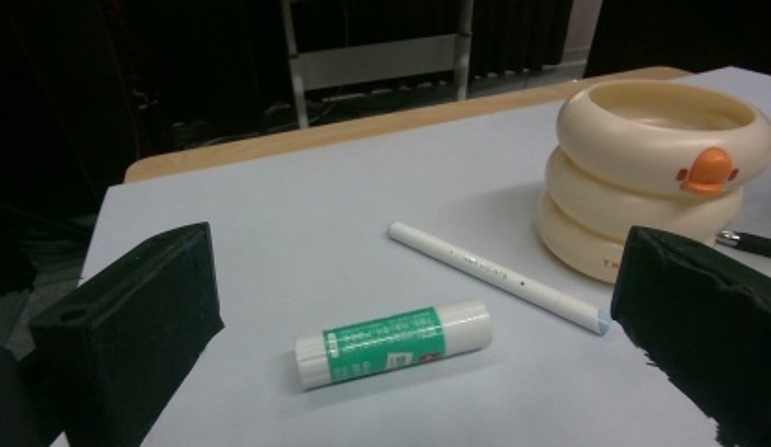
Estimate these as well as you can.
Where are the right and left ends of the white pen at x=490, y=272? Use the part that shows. x=609, y=326 and x=389, y=227
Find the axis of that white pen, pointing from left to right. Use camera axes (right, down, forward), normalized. x=0.79, y=0.35, z=-0.51
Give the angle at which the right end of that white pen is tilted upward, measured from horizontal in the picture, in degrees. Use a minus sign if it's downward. -24
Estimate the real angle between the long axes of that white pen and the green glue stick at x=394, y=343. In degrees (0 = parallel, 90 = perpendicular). 53°
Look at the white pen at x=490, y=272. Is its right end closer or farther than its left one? closer
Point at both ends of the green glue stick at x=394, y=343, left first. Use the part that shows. x=297, y=366 and x=490, y=319
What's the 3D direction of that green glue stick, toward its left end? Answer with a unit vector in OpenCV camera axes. x=-0.97, y=0.19, z=-0.18
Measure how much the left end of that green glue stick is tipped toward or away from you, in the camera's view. toward by 8°
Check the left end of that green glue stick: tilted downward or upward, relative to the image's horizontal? down
